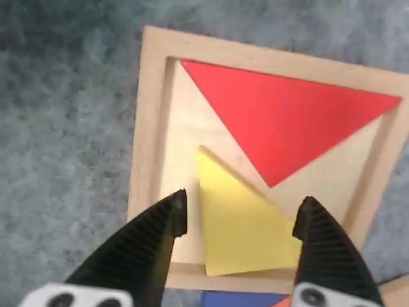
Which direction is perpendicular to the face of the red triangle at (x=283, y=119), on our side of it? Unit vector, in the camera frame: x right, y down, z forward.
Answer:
(0.09, 0.35, -0.93)
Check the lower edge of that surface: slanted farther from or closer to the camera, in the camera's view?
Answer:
farther from the camera
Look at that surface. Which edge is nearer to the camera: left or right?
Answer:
the left edge
